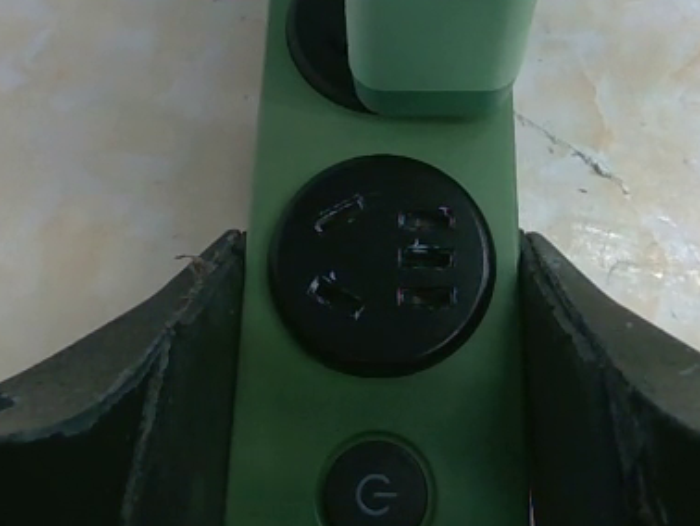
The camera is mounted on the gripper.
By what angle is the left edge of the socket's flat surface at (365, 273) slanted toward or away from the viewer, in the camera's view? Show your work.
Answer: Normal (right, down, forward): [-0.06, -0.26, -0.96]
Result: Away by 2 degrees.
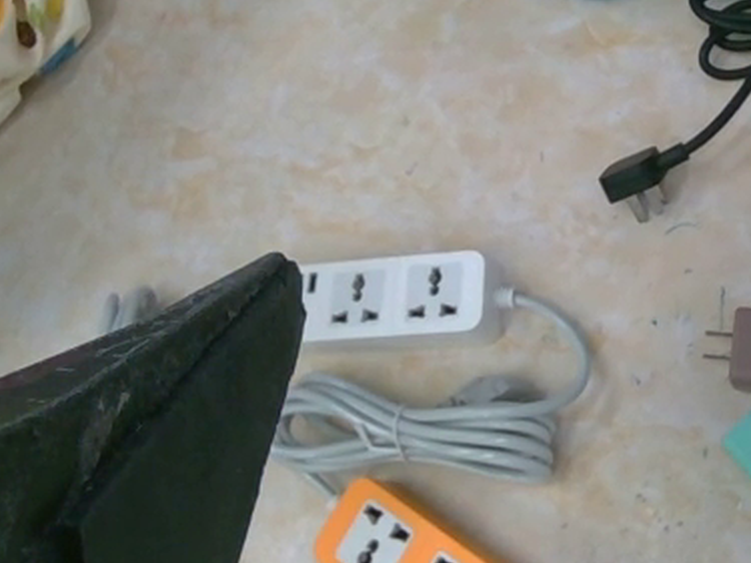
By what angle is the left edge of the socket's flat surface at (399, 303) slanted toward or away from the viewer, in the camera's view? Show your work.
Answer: Normal (right, down, forward): [-0.45, -0.29, -0.84]
Result: Away by 27 degrees.
